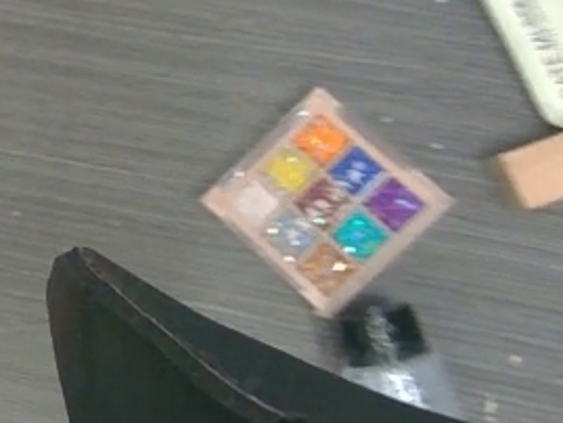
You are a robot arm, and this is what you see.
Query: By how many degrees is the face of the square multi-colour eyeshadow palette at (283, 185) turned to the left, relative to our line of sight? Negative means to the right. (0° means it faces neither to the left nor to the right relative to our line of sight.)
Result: -14
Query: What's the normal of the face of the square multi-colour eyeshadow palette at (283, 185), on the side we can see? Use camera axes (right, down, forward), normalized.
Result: (0.24, -0.10, -0.97)
